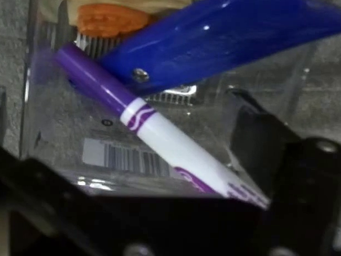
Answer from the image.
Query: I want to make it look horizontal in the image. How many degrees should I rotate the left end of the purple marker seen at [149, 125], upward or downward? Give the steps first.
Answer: Ends: left [59, 49]; right [258, 215]
Result: Turn it down by 40 deg
